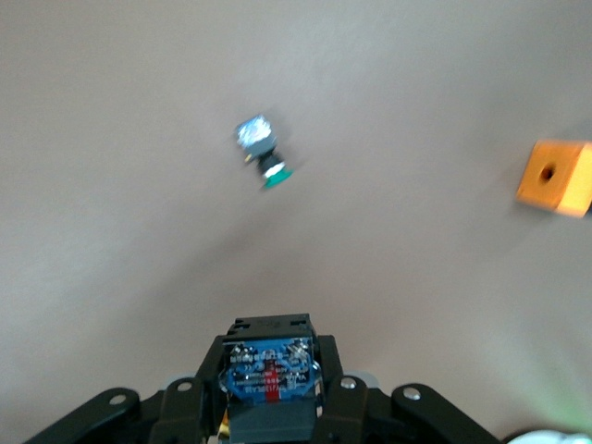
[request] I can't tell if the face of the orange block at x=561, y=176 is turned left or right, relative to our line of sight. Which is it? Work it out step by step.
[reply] Normal (right, down, forward): [-0.98, -0.19, -0.09]
Result: left
